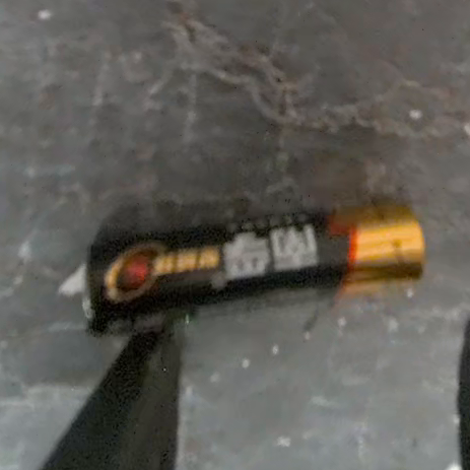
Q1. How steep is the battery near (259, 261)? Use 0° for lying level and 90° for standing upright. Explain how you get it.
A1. Ends: right (422, 235); left (85, 288)
Axis, left to right (right, down, forward): x=0.99, y=-0.10, z=0.11
Up: x=0.18, y=0.66, z=-0.73
Result: 2°

